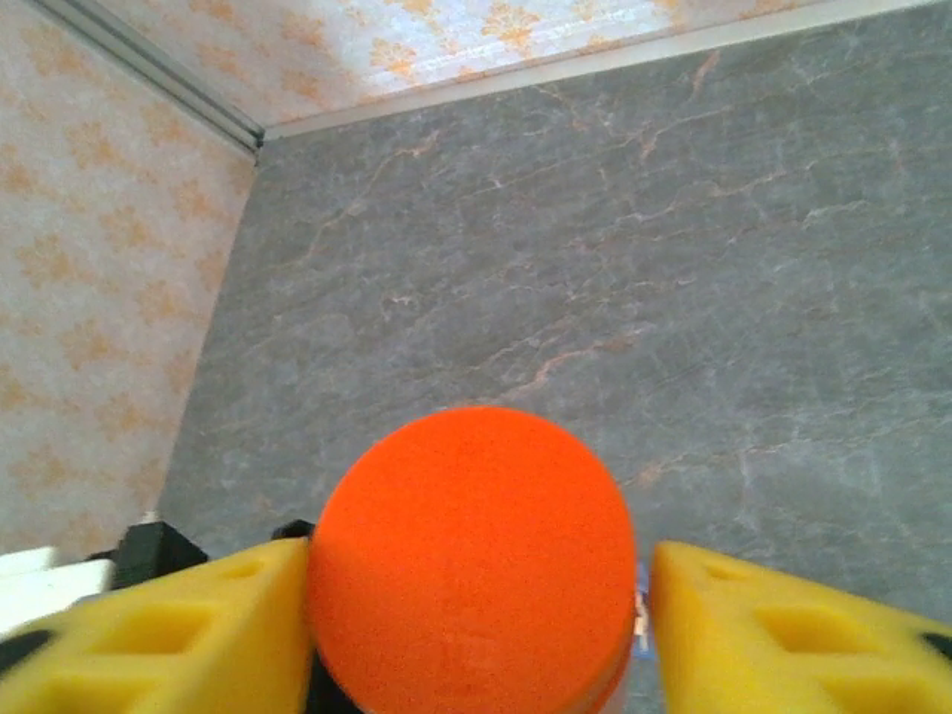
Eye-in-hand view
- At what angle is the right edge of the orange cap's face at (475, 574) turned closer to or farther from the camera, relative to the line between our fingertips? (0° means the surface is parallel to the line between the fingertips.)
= 6 degrees closer
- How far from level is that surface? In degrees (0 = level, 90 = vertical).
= 28 degrees
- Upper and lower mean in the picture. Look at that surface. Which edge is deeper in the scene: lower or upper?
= Upper
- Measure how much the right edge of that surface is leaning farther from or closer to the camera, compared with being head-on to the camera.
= 7 degrees closer
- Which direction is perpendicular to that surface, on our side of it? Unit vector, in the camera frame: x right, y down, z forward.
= [-0.11, -0.58, -0.81]
